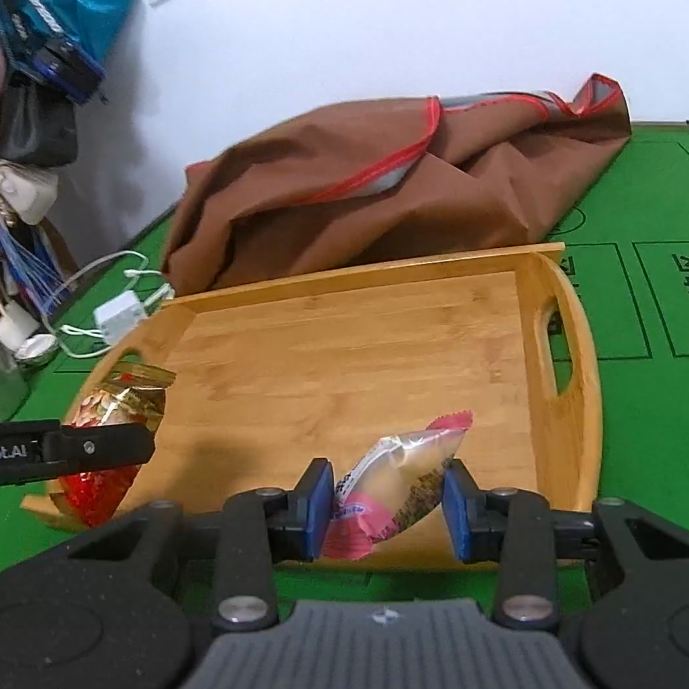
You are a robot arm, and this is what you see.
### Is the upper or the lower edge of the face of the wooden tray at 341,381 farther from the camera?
Upper.

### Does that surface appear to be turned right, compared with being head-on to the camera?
Nope.

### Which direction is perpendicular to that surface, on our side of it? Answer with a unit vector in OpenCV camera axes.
(-0.28, -0.77, -0.57)

